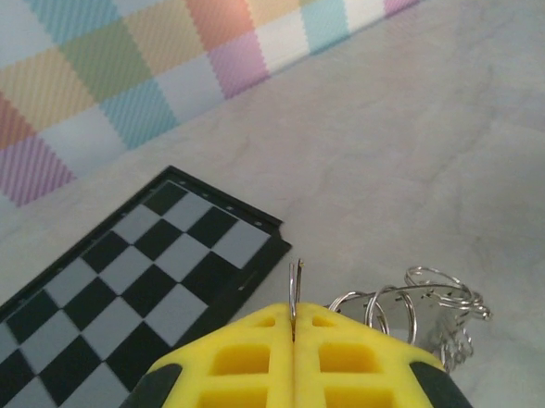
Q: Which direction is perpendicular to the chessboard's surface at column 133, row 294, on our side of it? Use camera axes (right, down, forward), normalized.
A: [-0.25, -0.65, -0.72]
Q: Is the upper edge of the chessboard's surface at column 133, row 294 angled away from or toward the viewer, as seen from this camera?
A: away from the viewer
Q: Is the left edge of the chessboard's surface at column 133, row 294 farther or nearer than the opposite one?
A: farther
